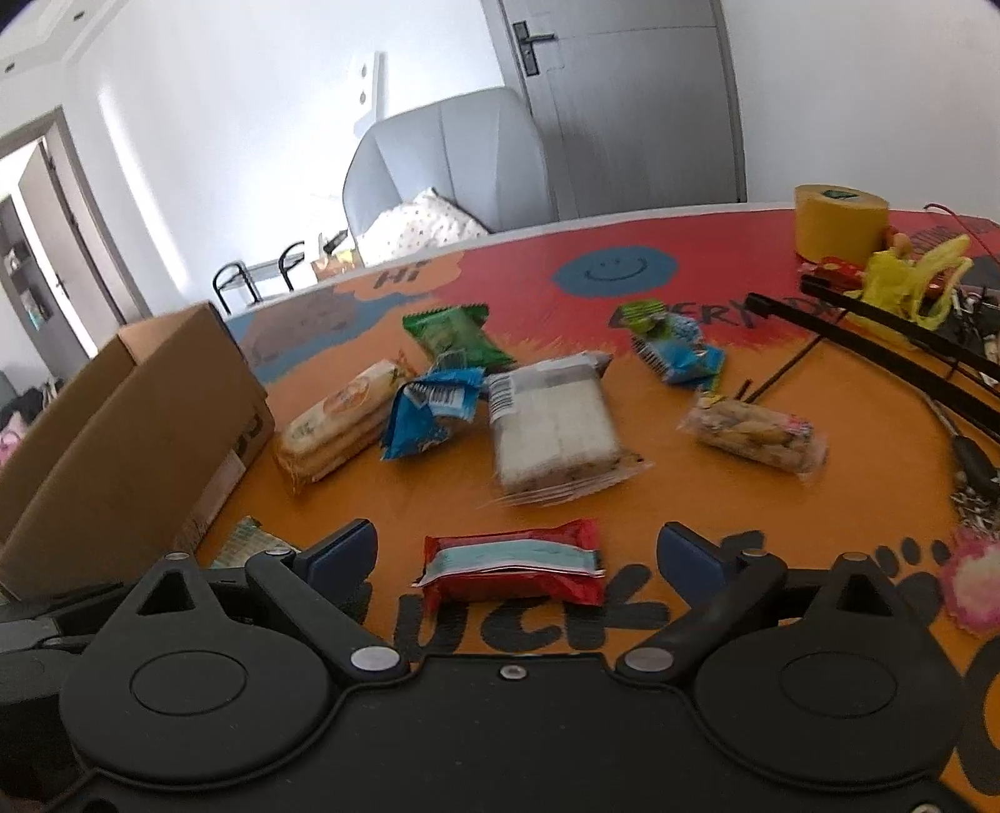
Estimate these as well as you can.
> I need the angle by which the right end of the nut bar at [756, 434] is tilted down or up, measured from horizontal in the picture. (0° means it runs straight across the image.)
down by 18 degrees
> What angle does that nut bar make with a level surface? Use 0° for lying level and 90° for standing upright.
4 degrees
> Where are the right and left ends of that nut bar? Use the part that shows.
[826, 457] and [684, 411]
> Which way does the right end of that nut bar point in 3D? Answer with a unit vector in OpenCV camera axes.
[0.78, 0.27, -0.56]
